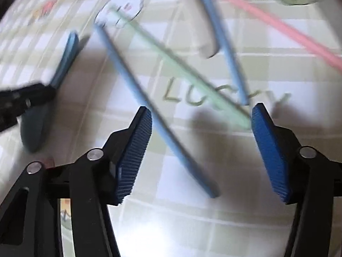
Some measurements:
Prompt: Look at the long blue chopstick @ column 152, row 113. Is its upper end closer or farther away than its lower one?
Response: farther away

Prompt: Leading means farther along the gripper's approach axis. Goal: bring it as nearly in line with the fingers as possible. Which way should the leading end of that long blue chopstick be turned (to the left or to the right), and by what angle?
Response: turn it right by 41°

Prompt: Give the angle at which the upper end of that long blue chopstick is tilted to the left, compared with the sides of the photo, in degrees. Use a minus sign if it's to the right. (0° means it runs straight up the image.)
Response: 35

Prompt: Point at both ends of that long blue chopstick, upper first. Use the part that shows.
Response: column 96, row 22 and column 217, row 196

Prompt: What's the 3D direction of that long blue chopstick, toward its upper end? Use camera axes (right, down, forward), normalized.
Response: x=-0.53, y=-0.72, z=0.44

